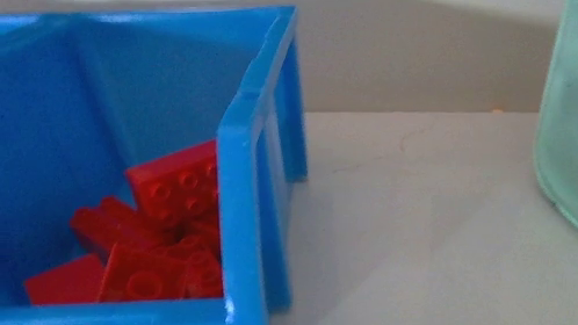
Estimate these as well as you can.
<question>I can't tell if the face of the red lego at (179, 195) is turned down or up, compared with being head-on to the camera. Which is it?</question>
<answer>down</answer>
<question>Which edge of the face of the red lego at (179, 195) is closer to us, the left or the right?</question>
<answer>left</answer>
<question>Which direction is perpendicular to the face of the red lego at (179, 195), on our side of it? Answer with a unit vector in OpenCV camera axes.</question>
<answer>(0.52, 0.26, -0.81)</answer>
